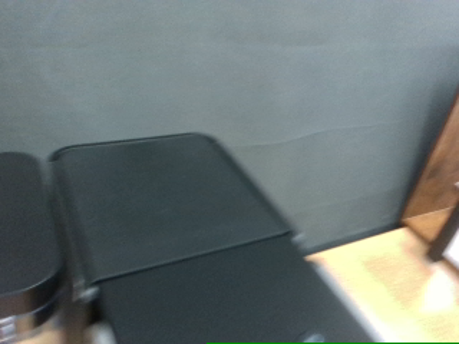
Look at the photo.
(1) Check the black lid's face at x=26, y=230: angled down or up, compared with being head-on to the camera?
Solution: Up.
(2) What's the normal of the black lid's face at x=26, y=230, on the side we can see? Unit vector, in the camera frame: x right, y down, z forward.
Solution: [0.15, -0.83, -0.54]
